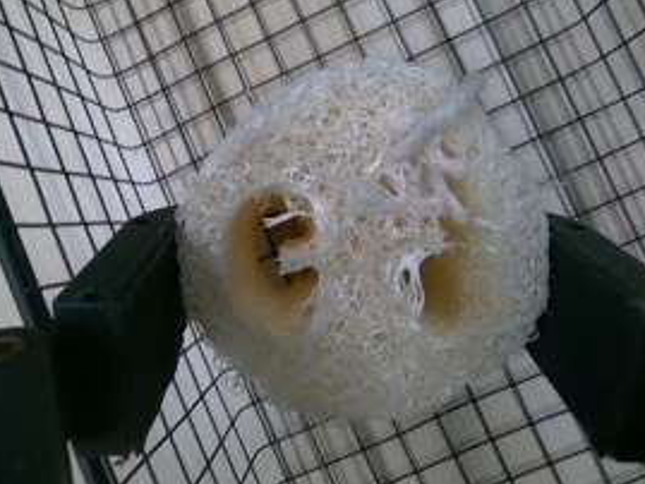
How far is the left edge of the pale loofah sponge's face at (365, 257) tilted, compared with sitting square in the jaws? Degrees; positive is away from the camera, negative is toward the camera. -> 3
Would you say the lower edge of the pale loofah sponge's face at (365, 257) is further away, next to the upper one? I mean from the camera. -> yes
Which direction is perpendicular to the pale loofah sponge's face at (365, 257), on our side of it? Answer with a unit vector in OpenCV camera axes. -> x=-0.01, y=0.22, z=-0.97
